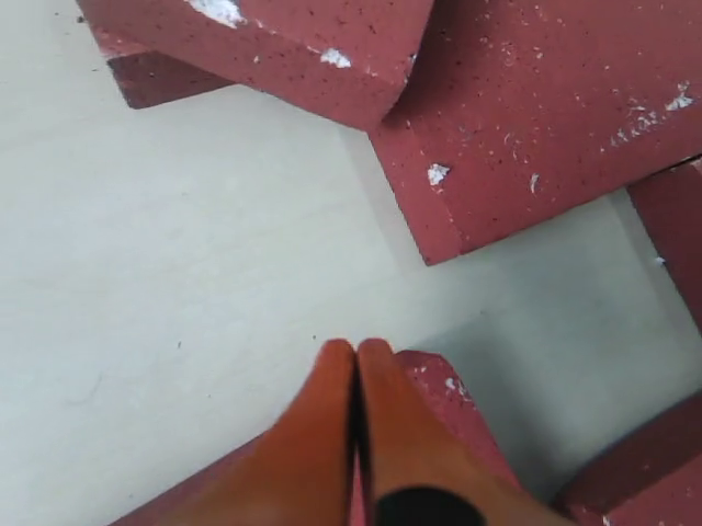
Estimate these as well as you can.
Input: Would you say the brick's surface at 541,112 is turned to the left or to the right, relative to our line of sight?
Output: Right
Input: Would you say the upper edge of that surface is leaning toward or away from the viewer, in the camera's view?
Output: Away
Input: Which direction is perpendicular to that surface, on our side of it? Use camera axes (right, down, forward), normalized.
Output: [0.21, -0.14, -0.97]
